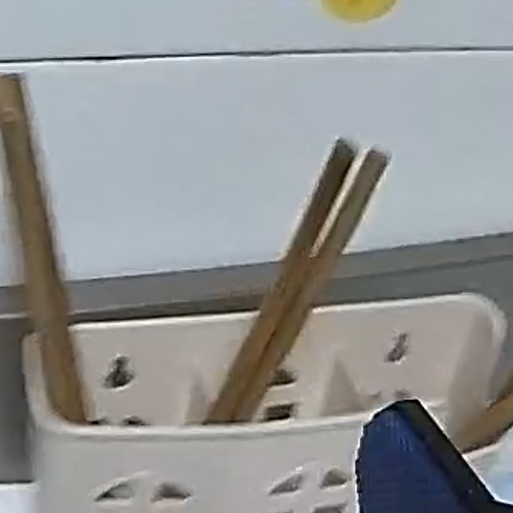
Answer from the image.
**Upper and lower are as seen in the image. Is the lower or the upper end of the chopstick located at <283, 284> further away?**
the lower end

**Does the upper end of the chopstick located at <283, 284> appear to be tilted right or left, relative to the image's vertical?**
right

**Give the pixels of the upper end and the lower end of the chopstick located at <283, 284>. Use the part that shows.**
<348, 141> and <212, 424>

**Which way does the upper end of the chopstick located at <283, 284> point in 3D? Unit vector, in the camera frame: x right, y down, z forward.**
(0.38, -0.83, -0.41)

